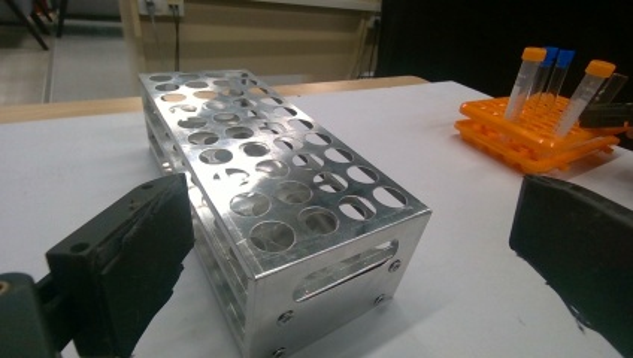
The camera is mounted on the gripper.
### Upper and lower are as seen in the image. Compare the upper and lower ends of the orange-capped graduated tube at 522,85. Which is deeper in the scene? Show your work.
Ends: lower 509,120; upper 536,47
Axis, upper to lower (right, down, forward): (-0.03, 0.84, 0.54)
Result: Lower

